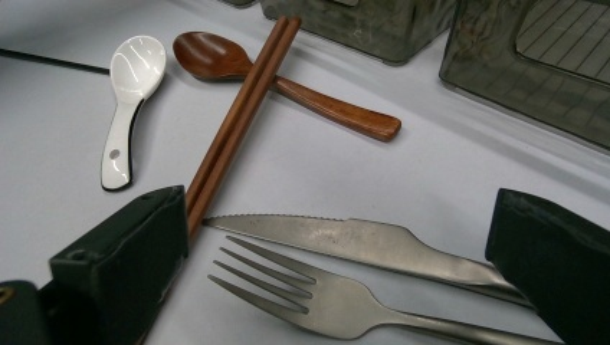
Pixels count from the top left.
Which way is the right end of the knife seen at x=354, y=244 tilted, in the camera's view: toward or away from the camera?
Toward the camera
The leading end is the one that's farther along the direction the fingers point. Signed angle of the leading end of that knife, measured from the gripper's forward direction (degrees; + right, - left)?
-70
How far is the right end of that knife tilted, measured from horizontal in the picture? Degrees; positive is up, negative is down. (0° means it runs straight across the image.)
-13
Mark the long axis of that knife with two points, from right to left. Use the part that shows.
x=532, y=284 and x=206, y=210
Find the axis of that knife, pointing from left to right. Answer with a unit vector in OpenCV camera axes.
x=0.94, y=0.16, z=-0.30
